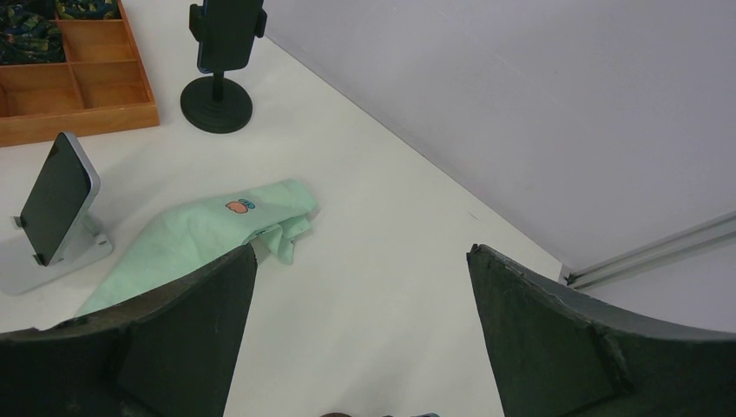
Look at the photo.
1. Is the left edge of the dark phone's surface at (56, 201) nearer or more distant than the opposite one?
more distant
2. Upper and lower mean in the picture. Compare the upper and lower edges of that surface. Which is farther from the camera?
the lower edge
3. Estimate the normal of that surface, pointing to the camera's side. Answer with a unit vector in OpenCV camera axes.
[-0.44, 0.14, -0.89]
